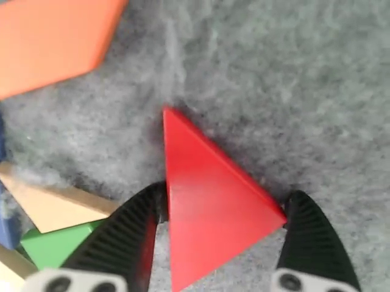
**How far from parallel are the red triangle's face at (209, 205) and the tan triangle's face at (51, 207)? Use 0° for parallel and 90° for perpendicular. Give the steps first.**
Normal (right, down, forward): [-0.12, 0.40, -0.91]
Other normal: [-0.01, 0.46, -0.89]
Result: 8 degrees

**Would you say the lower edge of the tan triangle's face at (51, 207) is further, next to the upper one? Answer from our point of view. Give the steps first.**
Normal (right, down, forward): [-0.01, 0.46, -0.89]
Result: yep

